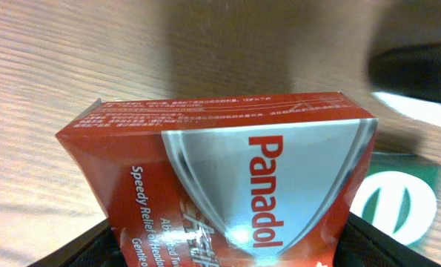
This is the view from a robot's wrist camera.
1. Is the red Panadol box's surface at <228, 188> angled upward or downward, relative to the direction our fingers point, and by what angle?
upward by 1°
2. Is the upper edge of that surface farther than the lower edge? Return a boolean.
false
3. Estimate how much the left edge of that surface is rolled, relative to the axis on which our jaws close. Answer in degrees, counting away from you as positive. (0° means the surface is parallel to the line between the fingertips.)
-1
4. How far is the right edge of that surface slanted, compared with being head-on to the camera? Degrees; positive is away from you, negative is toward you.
2
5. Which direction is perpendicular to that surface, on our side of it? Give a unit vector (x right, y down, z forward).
(0.00, 0.42, -0.91)
